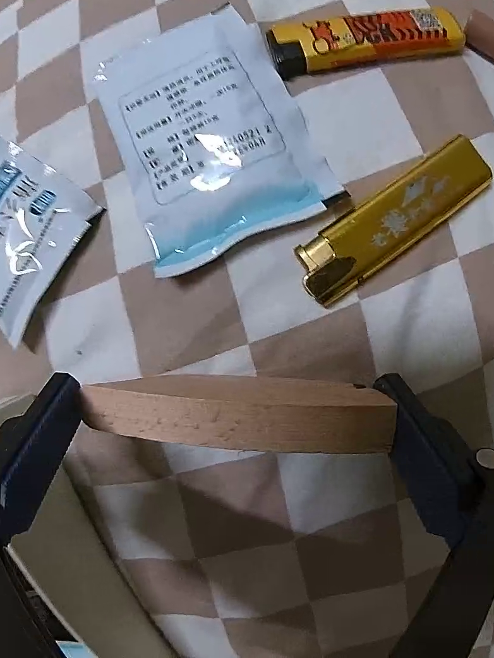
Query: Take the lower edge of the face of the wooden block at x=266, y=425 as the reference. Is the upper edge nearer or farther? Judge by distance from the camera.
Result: nearer
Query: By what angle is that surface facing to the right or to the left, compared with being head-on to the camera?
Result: left by 3°
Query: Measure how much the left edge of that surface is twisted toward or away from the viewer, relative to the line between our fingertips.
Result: away by 8°
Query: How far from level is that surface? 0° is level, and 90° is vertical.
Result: 7°
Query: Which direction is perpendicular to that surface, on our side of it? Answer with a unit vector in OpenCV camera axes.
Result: x=-0.10, y=0.17, z=-0.98
